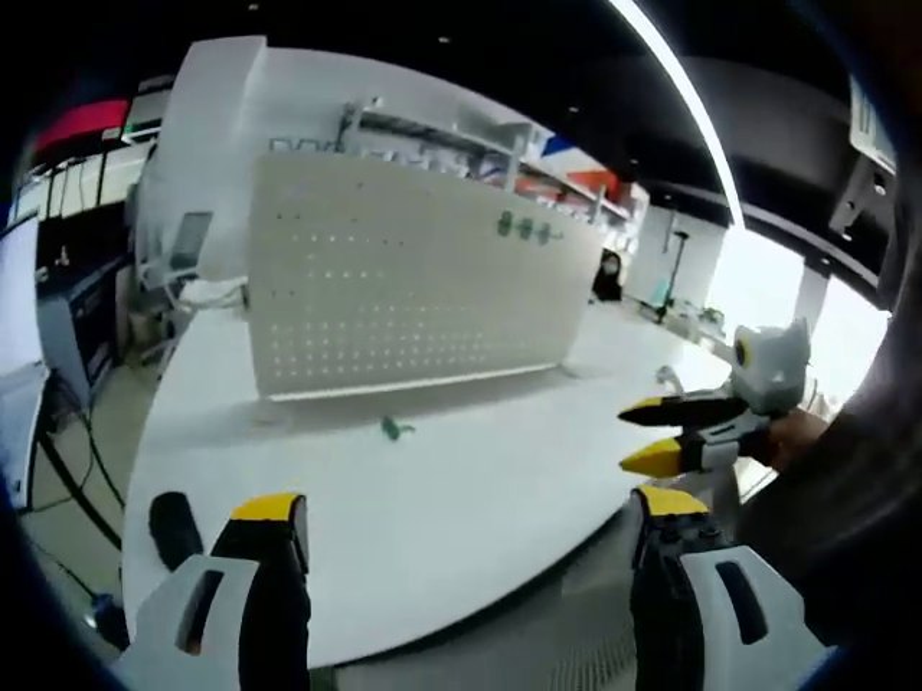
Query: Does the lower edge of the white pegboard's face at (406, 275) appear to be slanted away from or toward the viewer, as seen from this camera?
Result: away from the viewer
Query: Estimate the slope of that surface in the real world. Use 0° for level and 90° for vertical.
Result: 90 degrees
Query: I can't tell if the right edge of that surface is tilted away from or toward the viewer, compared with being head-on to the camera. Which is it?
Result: away from the viewer
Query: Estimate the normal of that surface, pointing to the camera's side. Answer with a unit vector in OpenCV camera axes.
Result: [0.51, 0.44, -0.74]
